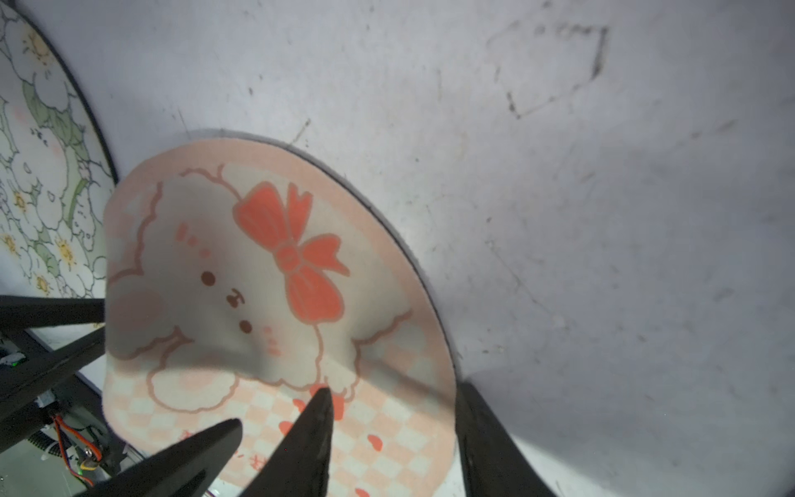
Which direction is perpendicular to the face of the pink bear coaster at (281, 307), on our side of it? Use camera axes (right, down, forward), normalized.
x=-0.28, y=0.28, z=-0.92
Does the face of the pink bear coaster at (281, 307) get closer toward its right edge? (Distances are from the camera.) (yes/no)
Yes
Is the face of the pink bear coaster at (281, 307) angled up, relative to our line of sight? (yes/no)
No
